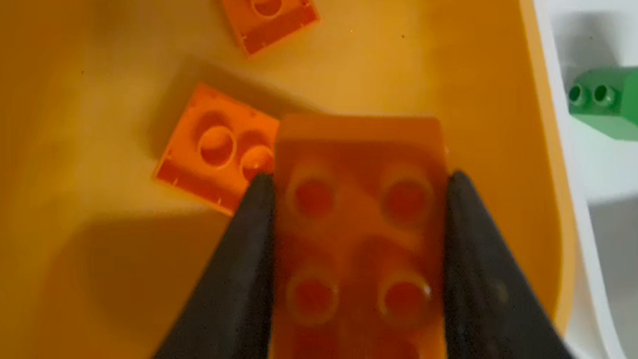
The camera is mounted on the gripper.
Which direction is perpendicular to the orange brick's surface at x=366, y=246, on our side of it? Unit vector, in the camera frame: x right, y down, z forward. (-0.06, 0.21, -0.98)
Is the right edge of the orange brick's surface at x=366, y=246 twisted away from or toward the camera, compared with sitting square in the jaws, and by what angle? 0°
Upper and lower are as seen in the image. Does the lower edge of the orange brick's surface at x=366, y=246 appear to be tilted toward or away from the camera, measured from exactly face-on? Away
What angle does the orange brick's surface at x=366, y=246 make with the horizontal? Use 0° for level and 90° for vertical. 18°
